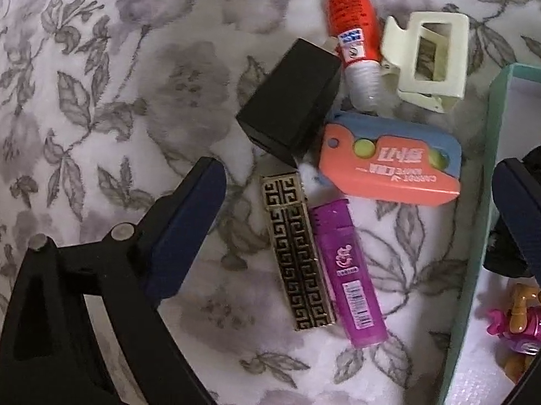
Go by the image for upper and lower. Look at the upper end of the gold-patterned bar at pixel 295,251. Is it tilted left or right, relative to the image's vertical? left
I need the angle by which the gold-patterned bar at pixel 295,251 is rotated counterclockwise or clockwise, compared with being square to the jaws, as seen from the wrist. counterclockwise by 17 deg
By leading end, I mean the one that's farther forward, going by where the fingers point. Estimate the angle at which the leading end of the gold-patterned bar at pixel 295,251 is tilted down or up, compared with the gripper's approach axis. up by 50 deg
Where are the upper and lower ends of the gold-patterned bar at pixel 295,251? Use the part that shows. 279,173 and 316,328
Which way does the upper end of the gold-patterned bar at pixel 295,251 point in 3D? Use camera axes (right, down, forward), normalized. x=-0.17, y=-0.98, z=0.06
